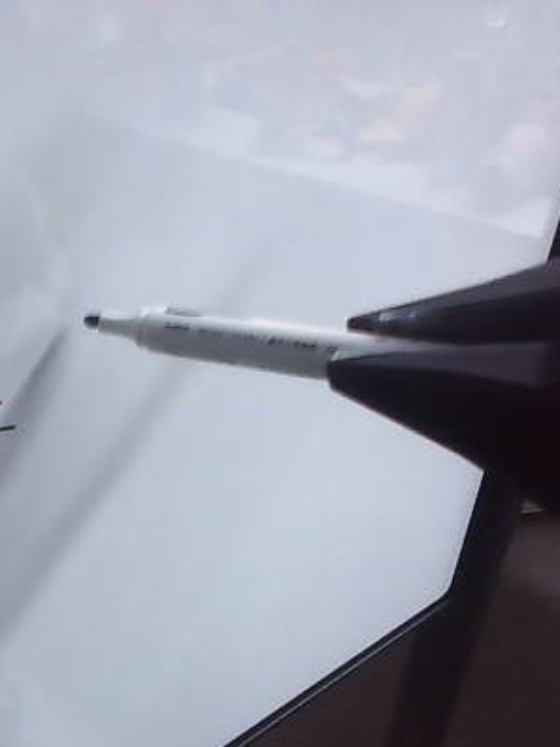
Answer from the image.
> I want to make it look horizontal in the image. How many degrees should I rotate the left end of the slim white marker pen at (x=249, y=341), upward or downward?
Turn it 5° down.
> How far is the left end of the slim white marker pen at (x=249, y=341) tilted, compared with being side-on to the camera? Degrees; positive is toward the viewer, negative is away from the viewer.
-23
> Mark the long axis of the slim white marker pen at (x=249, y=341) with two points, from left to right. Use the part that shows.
(x=83, y=325) and (x=431, y=358)
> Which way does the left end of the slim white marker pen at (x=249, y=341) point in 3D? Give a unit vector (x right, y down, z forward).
(-0.93, -0.12, 0.34)
